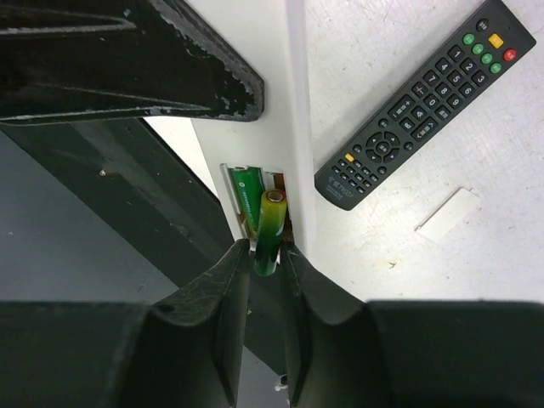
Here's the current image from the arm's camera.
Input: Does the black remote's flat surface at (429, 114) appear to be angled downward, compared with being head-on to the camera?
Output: yes
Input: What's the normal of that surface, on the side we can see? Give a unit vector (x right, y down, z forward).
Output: x=-0.12, y=0.48, z=-0.87
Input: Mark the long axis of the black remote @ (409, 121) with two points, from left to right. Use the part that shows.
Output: (328, 200) and (517, 15)
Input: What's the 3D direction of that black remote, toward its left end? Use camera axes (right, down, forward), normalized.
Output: x=-0.60, y=0.66, z=0.45
